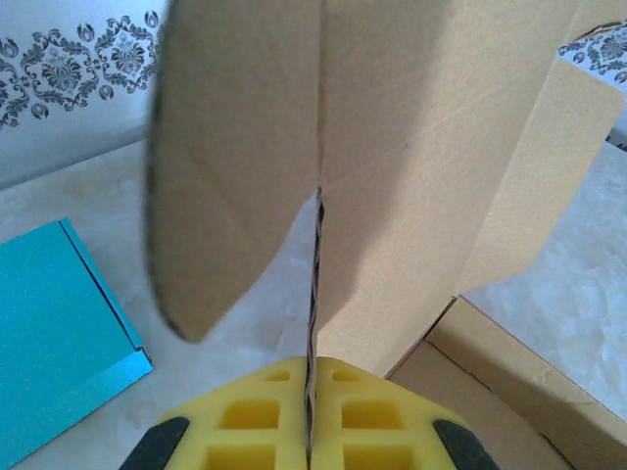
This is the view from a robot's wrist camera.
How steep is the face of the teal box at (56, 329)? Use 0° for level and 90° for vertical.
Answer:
1 degree
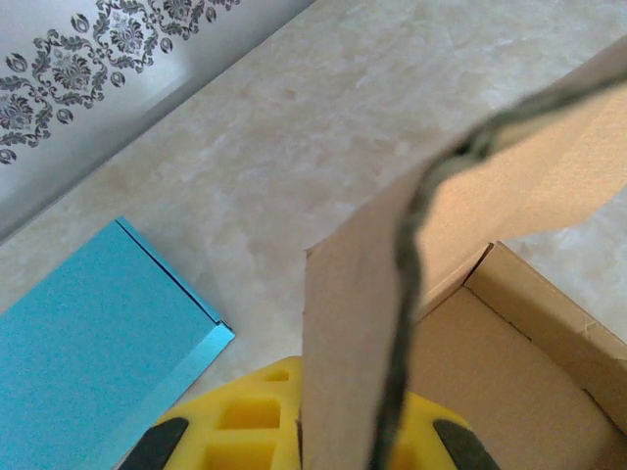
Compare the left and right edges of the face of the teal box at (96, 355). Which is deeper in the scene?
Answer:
left
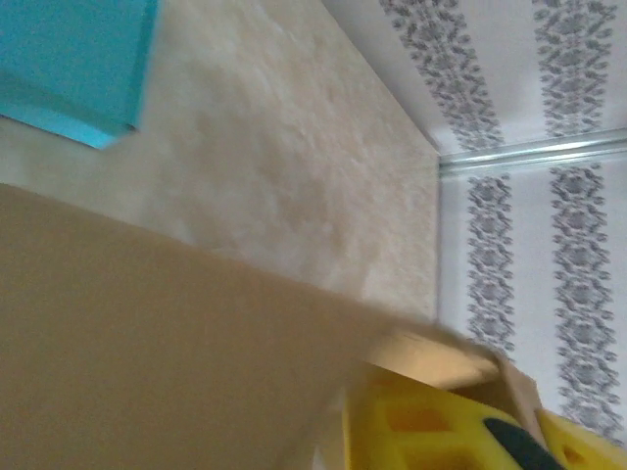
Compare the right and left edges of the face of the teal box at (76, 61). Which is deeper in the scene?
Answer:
right
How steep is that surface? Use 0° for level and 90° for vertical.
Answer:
0 degrees
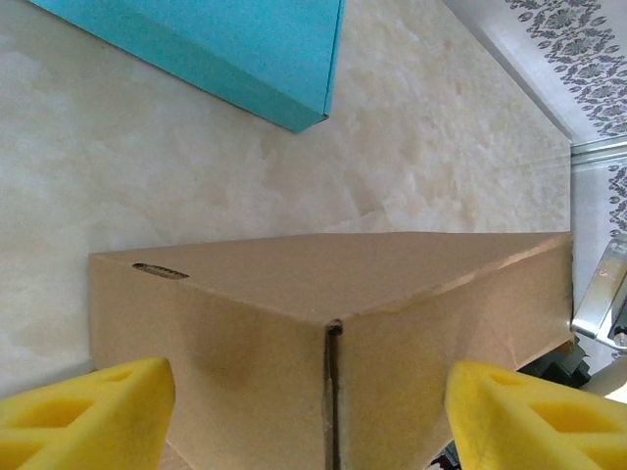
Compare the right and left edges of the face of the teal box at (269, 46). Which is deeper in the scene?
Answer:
right
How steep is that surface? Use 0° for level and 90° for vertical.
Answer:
1 degree
